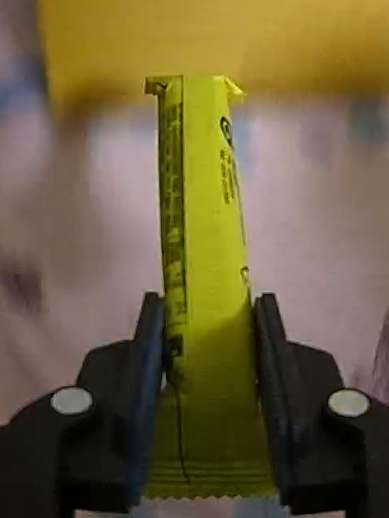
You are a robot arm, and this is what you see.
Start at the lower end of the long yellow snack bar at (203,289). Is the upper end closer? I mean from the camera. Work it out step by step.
Ends: upper (189,77); lower (219,499)
Axis, lower to upper (right, down, forward): (-0.05, -0.85, 0.52)
Result: No.
